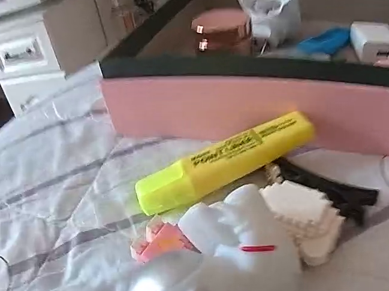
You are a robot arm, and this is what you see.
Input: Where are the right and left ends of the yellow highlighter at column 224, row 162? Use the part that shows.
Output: column 310, row 119 and column 139, row 207
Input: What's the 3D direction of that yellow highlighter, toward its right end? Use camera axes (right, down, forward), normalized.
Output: x=0.89, y=-0.46, z=0.09
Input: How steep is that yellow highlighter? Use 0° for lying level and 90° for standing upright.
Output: 10 degrees
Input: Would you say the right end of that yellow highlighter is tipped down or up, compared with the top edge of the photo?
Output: Up
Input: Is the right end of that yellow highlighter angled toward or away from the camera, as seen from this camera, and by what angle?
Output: 9 degrees away
